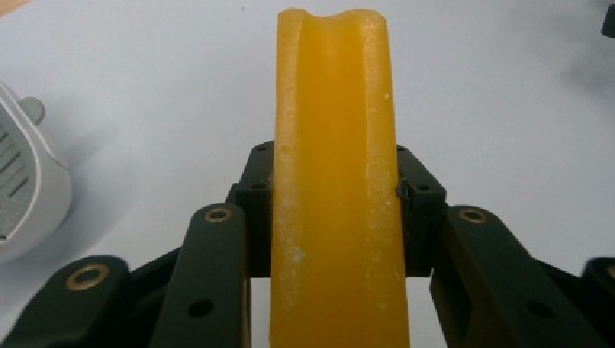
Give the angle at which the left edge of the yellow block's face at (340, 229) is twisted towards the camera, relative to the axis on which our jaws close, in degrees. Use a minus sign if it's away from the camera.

2

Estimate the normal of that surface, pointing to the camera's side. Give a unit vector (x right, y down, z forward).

(0.03, -0.29, -0.96)

